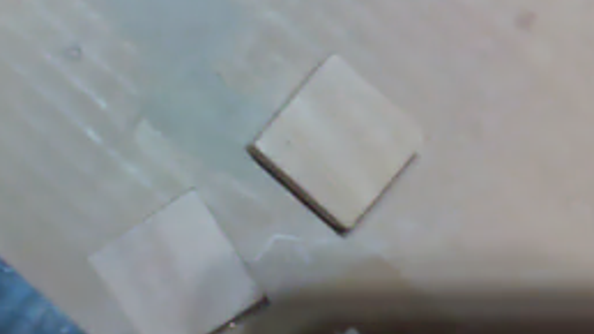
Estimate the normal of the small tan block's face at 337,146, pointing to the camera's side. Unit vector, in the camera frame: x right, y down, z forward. [0.11, -0.02, -0.99]
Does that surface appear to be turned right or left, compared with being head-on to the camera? Right.
